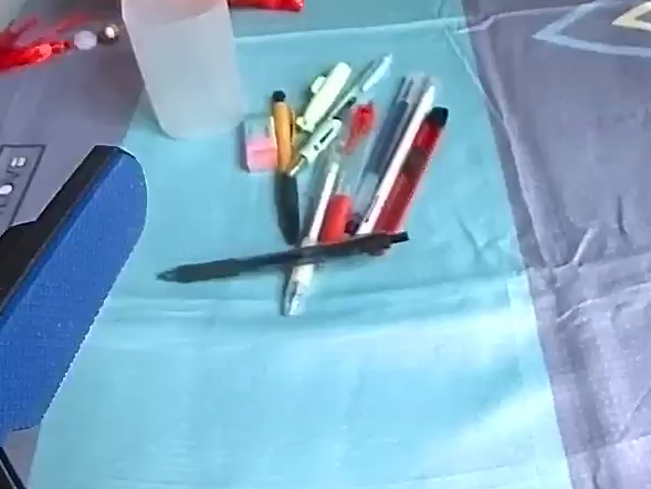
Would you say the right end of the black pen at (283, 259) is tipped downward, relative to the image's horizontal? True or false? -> False
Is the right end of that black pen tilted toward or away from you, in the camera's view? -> Toward
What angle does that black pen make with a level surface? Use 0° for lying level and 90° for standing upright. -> 5 degrees
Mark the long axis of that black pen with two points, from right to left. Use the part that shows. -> (407, 236) and (158, 276)
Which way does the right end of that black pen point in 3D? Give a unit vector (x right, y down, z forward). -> (0.97, -0.19, -0.12)
